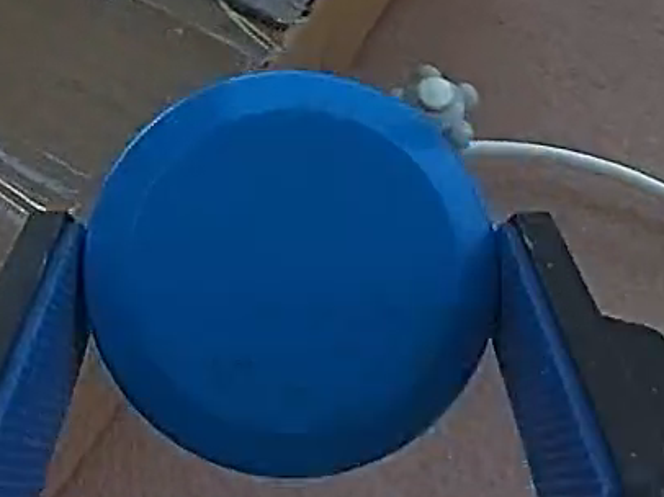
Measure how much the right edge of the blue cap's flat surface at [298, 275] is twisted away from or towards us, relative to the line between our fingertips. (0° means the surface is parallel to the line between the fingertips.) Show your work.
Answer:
Normal (right, down, forward): [0.05, 0.02, -1.00]
Line between the fingertips: [1.00, 0.00, 0.05]
Result: 0°
